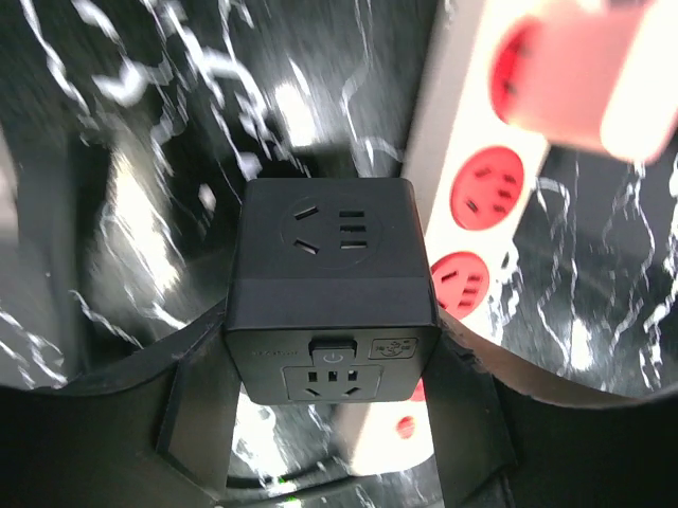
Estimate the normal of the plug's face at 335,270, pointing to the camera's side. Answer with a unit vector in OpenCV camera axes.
[0.02, -0.62, -0.78]
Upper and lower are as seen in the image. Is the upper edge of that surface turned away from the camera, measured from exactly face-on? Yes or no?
Yes.
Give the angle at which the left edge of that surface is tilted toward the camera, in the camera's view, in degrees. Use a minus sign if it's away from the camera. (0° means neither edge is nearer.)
1
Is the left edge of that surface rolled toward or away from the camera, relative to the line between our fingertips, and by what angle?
1° toward.
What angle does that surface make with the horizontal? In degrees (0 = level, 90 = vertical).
63°.
